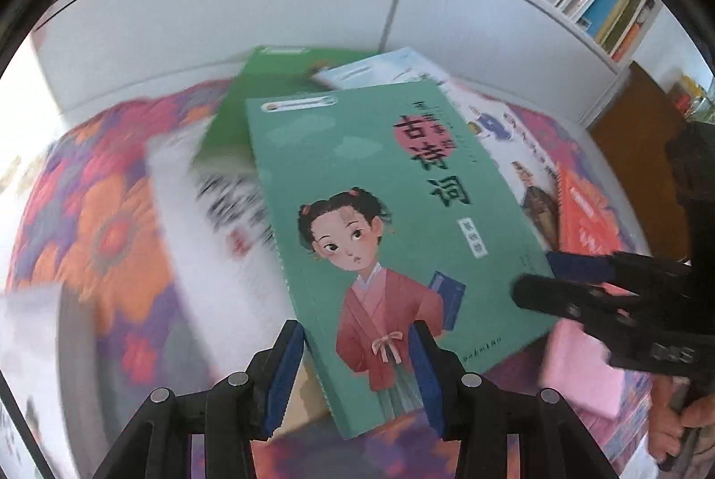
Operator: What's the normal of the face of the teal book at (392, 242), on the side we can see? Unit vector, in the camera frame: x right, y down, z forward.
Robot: (0.14, -0.38, -0.91)
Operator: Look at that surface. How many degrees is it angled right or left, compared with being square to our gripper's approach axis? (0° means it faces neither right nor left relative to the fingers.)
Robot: Right by 8°
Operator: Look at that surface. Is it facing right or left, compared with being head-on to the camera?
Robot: Right
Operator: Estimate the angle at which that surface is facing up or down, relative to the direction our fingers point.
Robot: Up by 35°
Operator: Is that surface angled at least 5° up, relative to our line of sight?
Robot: Yes
